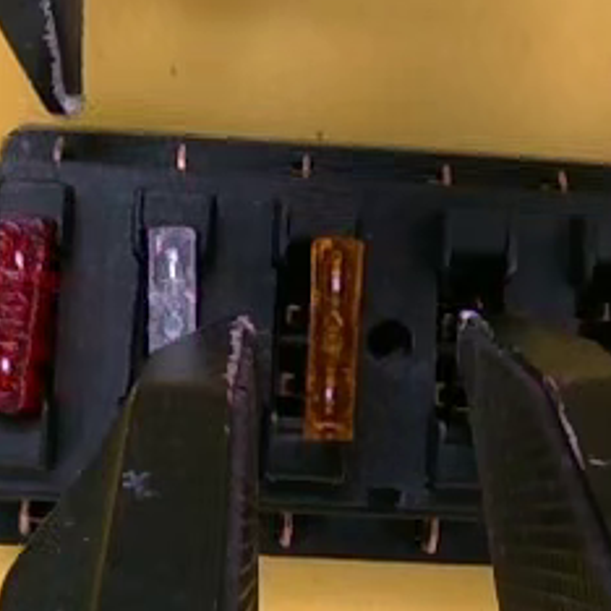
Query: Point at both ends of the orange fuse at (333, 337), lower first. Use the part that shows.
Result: (330, 440) and (336, 235)
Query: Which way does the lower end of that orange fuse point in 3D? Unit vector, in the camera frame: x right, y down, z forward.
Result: x=-0.03, y=1.00, z=-0.04
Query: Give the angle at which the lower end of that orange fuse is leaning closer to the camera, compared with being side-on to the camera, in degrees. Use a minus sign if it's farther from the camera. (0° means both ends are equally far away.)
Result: 0
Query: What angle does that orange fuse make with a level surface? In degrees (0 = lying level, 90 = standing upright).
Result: 5 degrees.
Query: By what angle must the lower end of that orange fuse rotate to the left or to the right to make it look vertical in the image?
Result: Turn it 2 degrees right.
